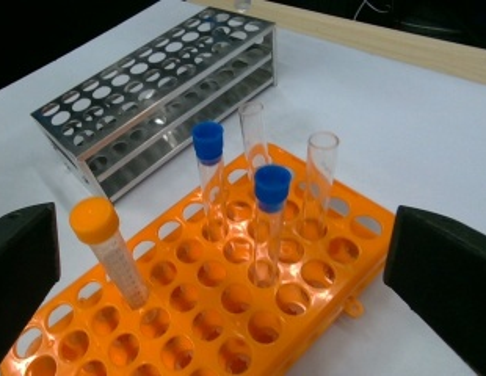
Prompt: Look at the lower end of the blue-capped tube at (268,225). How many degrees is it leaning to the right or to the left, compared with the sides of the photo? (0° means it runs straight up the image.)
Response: Left by 6°.

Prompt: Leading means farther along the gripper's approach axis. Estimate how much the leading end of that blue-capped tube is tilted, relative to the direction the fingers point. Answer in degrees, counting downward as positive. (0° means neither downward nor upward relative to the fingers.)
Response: 60

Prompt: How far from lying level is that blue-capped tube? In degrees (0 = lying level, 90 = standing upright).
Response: 85°.

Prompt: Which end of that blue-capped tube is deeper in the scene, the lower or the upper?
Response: Lower.

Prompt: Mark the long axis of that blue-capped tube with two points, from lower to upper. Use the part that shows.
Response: (261,287) and (274,164)

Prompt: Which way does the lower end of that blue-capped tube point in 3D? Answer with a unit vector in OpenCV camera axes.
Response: (-0.01, 0.66, 0.75)

